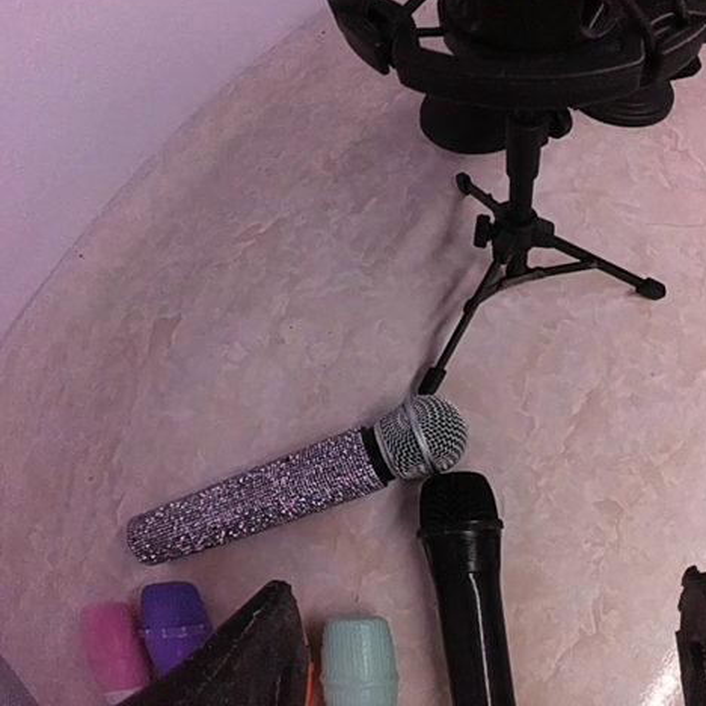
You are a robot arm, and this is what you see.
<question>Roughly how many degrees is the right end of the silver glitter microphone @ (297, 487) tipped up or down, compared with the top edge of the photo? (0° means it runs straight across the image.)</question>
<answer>Up by 21 degrees.</answer>
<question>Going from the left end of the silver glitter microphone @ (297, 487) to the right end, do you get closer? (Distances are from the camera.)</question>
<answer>Yes.</answer>
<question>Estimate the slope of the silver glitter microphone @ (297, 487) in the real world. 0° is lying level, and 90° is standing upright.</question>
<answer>4 degrees.</answer>
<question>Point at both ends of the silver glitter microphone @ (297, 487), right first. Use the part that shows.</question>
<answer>(464, 421) and (129, 547)</answer>
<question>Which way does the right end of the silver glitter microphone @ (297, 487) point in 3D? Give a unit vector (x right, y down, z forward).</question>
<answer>(0.92, -0.37, -0.15)</answer>
